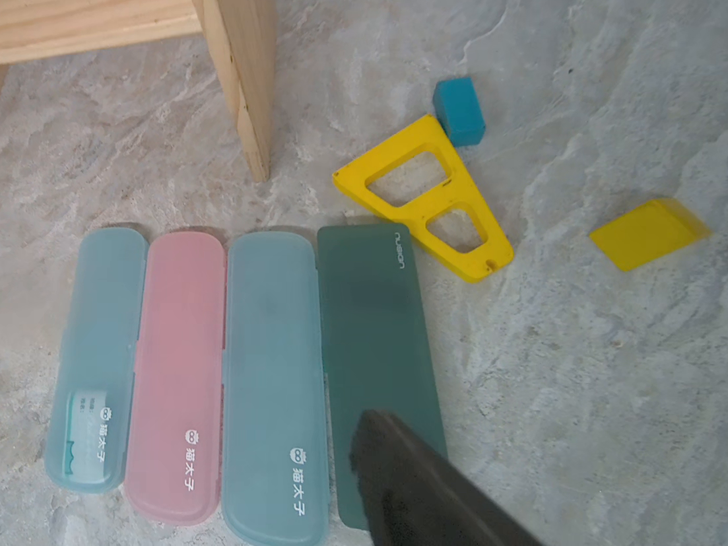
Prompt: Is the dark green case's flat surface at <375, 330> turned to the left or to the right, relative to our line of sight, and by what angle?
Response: 3° to the left

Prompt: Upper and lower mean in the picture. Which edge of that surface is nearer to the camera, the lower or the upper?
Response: The lower edge

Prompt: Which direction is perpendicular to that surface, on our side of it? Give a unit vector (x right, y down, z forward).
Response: [-0.07, -0.24, -0.97]

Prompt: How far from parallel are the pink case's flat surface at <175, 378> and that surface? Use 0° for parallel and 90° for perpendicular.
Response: 6°

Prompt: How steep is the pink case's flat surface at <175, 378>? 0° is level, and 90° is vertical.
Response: 3°

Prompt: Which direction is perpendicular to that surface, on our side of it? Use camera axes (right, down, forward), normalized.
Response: [0.03, -0.19, -0.98]

